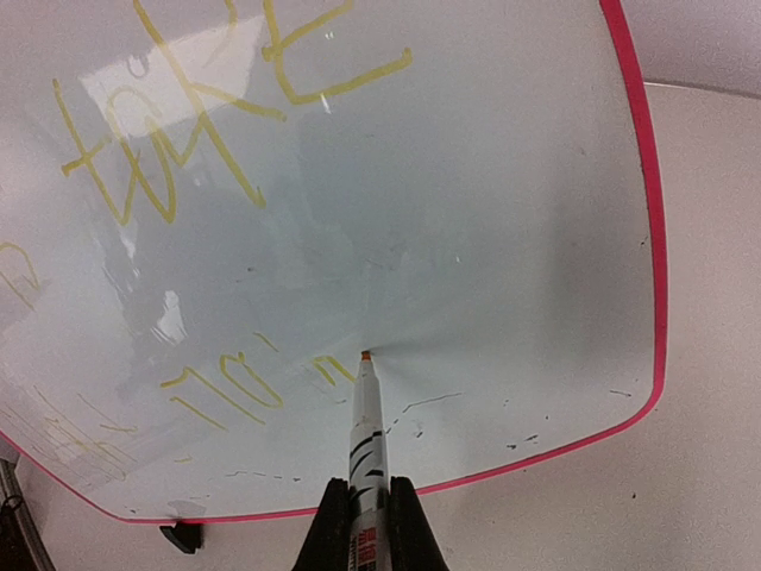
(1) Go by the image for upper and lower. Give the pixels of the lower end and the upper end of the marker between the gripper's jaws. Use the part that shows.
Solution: (369, 570) and (366, 351)
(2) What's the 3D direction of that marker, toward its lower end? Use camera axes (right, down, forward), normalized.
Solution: (0.04, 0.39, -0.92)
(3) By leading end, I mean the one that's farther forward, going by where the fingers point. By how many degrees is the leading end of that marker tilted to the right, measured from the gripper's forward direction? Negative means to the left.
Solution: -1
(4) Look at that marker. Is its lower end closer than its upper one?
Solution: yep
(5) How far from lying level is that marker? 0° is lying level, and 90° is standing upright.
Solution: 30 deg
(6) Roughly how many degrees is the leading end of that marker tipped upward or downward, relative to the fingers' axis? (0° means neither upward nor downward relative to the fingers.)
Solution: 4 deg down
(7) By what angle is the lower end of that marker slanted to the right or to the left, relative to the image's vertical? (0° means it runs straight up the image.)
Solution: 1 deg right
